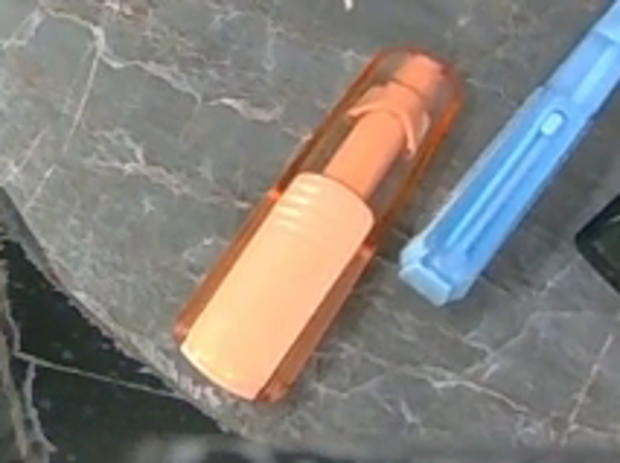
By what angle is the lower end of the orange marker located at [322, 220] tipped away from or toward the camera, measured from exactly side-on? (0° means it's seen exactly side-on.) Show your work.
Ends: lower [215, 383]; upper [430, 54]
Axis, upper to lower (right, down, forward): (-0.53, 0.82, -0.23)
Result: toward by 14°
